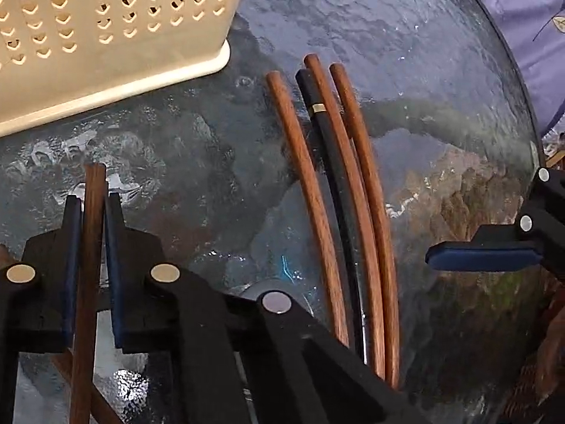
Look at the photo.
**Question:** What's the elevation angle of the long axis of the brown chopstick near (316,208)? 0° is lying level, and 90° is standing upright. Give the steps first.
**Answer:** Ends: upper (270,72); lower (341,348)
Axis, lower to upper (right, down, forward): x=-0.27, y=-0.95, z=0.15
Up: x=0.38, y=-0.25, z=-0.89
Result: 0°

